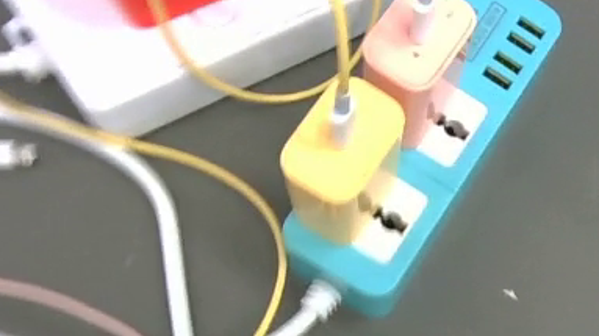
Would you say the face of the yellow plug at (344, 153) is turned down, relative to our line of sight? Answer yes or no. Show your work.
Normal (right, down, forward): (-0.04, -0.40, -0.91)
Result: No.
